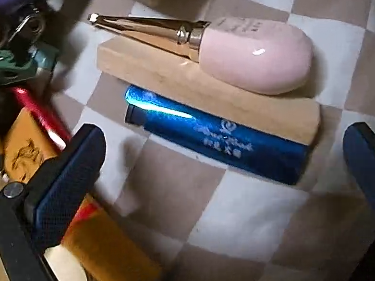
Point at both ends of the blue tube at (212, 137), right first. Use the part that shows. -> (303, 170) and (124, 97)
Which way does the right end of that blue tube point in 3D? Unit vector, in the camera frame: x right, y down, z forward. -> [0.90, 0.39, -0.19]
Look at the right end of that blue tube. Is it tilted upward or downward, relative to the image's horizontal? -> downward
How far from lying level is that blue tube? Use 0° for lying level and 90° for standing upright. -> 2 deg
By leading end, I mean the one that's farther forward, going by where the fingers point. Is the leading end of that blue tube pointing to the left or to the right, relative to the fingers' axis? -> to the left
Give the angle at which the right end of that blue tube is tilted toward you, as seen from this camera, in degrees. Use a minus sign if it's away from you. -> 8
